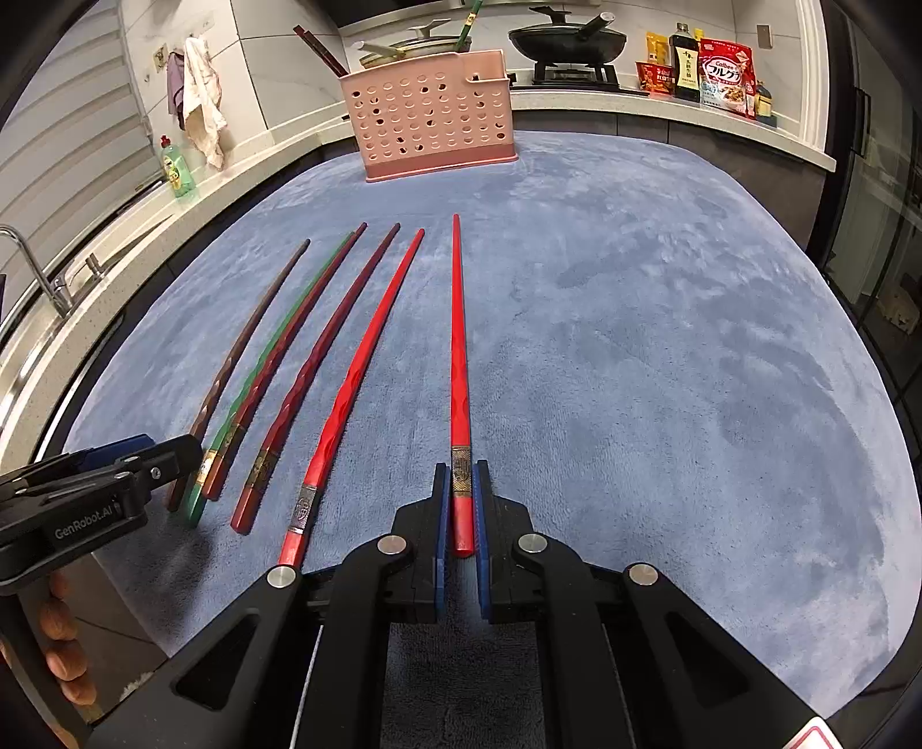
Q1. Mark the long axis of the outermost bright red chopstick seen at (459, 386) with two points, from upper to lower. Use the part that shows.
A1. (456, 214) and (462, 558)

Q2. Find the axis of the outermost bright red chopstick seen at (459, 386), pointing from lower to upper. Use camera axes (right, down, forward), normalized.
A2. x=-0.02, y=-0.75, z=0.67

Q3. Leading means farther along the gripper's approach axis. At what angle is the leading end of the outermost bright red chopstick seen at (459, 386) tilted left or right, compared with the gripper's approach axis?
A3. left by 2°

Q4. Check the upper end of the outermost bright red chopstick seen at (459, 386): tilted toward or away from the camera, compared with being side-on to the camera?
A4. away

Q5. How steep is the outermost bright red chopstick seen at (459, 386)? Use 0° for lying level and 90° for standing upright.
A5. 1°

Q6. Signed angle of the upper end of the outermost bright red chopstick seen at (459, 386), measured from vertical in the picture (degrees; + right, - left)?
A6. -1

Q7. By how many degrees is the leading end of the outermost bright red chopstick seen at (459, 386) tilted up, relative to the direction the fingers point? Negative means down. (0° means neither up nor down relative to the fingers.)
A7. 35

